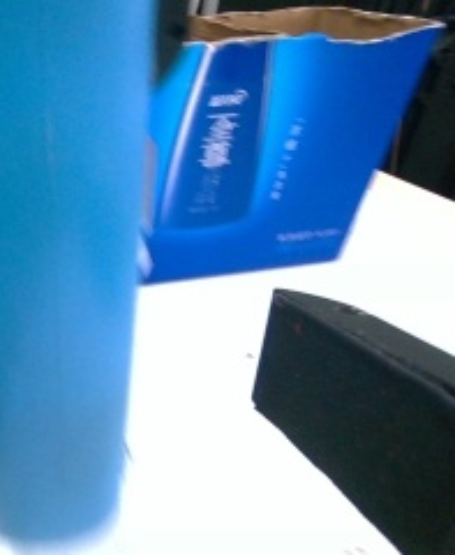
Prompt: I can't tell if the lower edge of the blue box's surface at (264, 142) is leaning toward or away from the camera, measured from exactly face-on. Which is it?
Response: away

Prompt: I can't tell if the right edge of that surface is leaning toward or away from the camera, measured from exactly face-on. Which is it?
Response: away

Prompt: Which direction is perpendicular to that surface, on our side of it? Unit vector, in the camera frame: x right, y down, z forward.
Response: x=0.48, y=0.55, z=-0.68

